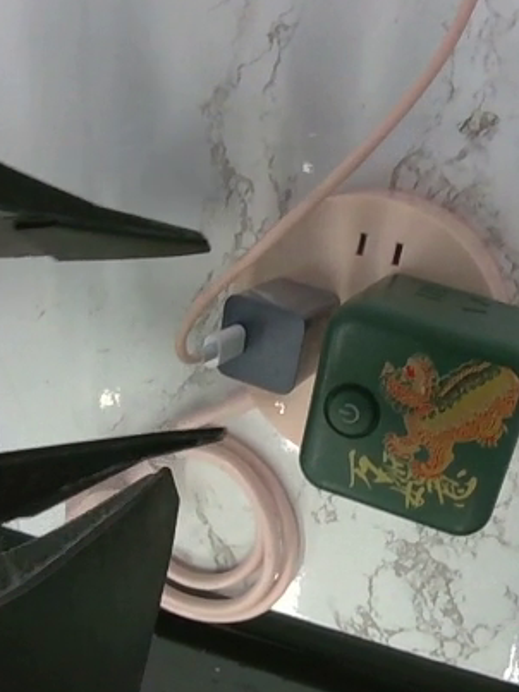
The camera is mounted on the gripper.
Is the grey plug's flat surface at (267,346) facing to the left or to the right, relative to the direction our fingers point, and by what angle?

to the left by 21°

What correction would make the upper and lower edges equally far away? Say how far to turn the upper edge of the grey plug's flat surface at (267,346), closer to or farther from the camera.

turn it farther from the camera by 14°

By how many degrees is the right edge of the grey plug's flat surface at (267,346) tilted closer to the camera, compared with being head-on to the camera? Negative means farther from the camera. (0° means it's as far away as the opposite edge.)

25

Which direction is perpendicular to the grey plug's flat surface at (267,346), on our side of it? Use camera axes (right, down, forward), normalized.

x=-0.43, y=0.23, z=-0.88

